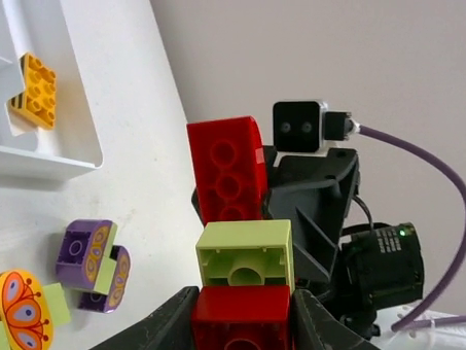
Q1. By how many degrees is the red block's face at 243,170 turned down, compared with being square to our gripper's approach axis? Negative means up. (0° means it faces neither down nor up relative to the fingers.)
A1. -31

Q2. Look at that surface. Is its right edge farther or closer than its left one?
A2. Closer.

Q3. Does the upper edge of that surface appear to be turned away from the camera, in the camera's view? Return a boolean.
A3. False

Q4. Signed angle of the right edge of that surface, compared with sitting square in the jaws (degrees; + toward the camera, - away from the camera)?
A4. 8

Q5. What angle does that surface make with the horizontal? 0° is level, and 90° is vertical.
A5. 89°.

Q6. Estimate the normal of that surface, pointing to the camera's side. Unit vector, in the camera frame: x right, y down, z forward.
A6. [-0.22, 0.16, -0.96]

